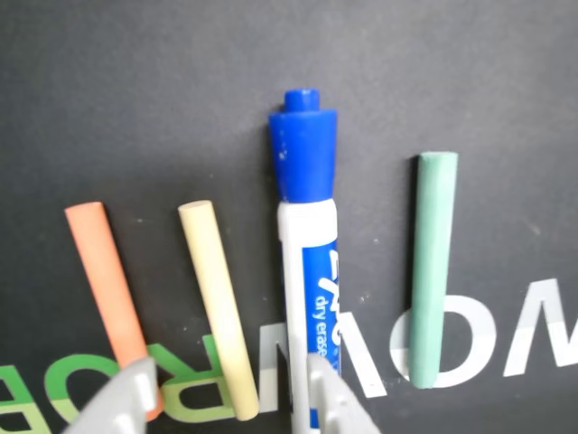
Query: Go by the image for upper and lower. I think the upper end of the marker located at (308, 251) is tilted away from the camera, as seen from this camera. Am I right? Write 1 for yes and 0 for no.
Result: 0
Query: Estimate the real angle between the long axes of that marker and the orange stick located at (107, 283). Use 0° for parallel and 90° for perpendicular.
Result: 5 deg
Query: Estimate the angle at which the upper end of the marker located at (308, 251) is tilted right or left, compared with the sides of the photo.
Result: 0 deg
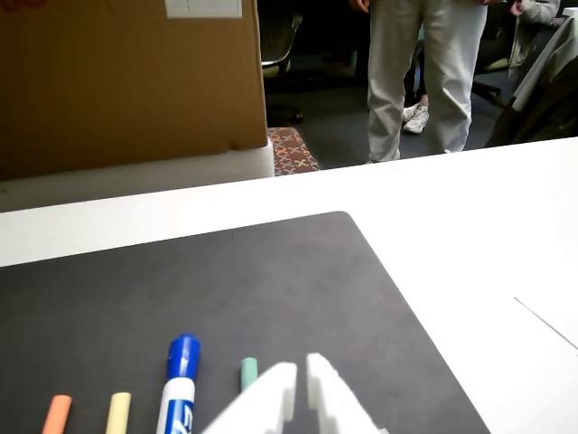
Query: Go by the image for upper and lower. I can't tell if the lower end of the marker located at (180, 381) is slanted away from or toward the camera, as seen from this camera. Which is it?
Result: Toward
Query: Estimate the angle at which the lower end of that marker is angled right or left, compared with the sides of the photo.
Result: Left by 7 deg
